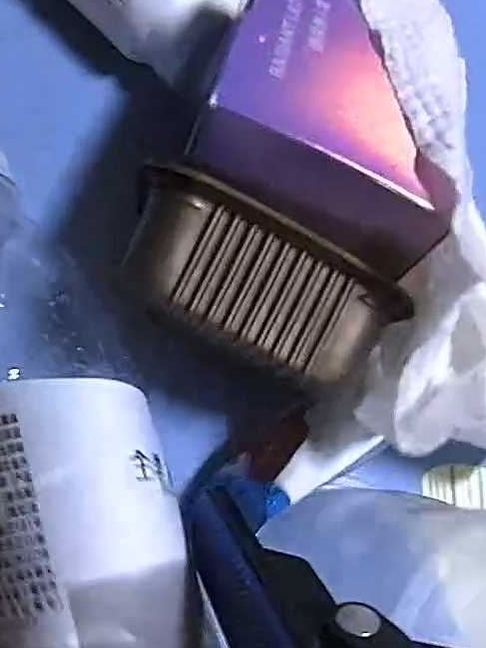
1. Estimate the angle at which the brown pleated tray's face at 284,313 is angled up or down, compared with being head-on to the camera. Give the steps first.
Normal (right, down, forward): (0.08, 0.09, -0.99)
Result: down by 4°
